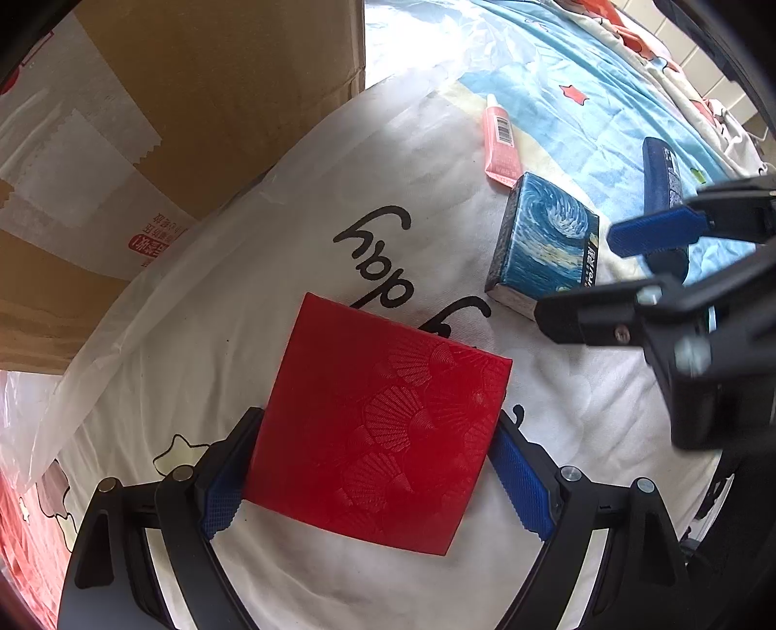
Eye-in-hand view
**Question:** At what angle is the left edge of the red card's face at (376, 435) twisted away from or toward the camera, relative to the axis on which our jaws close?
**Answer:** toward by 2°

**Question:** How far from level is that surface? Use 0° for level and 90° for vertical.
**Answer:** 2°

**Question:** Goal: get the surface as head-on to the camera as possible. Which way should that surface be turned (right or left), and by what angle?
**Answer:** turn it left by 3°

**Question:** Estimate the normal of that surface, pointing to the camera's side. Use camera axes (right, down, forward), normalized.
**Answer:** (0.09, -0.23, -0.97)

